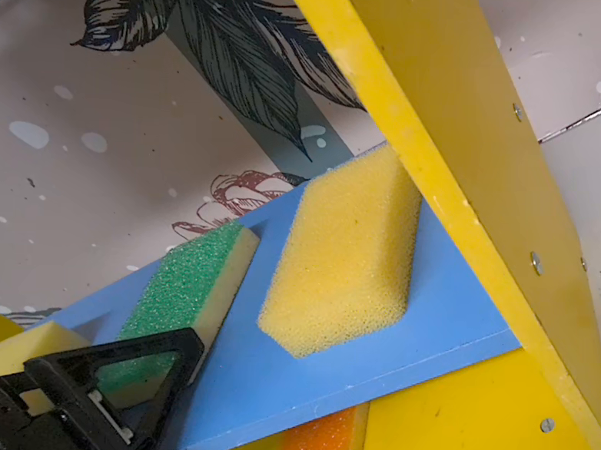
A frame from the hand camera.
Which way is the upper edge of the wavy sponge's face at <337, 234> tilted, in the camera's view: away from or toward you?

away from me

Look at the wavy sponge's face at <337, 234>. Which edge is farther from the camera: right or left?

the left edge

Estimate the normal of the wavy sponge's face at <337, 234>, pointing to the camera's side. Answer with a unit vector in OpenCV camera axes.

x=-0.62, y=-0.67, z=-0.40

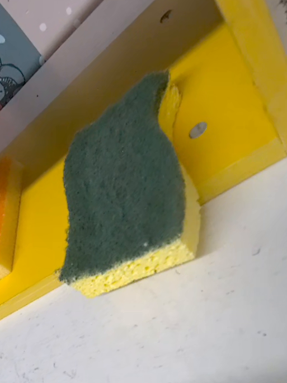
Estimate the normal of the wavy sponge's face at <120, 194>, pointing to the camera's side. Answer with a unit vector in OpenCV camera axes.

x=-0.57, y=-0.56, z=-0.60

